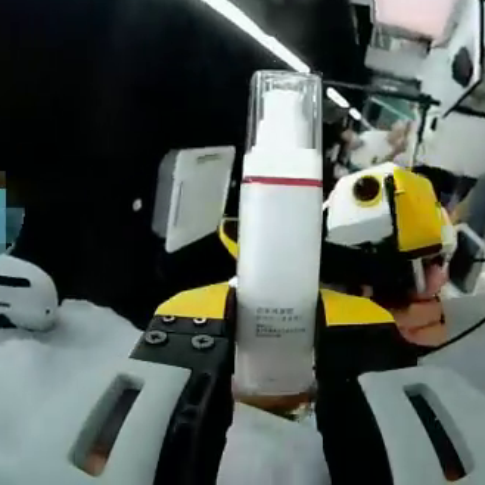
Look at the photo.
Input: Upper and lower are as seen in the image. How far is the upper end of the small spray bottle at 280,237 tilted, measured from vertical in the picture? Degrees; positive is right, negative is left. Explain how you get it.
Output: Ends: upper 286,72; lower 272,399
Result: 2
